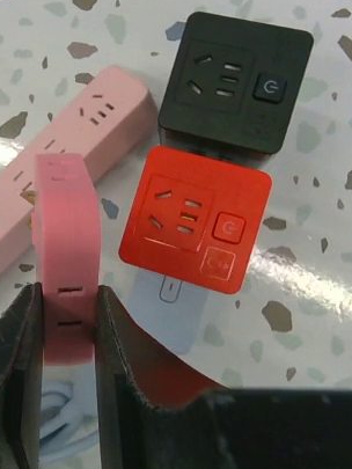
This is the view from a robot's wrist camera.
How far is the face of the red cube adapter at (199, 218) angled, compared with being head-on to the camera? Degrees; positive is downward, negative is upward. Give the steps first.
Normal (right, down, forward): (0.00, -0.07, -1.00)
Result: -6
